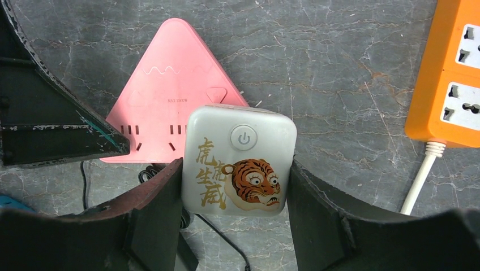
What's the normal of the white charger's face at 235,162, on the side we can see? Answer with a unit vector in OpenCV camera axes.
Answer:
x=0.05, y=0.07, z=-1.00
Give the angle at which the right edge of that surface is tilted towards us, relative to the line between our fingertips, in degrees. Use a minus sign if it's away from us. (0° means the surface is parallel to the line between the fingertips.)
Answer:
-3
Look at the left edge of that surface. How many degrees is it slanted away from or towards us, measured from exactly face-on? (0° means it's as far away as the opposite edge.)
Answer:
towards by 2°
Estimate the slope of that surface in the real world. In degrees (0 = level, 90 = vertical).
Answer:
7°
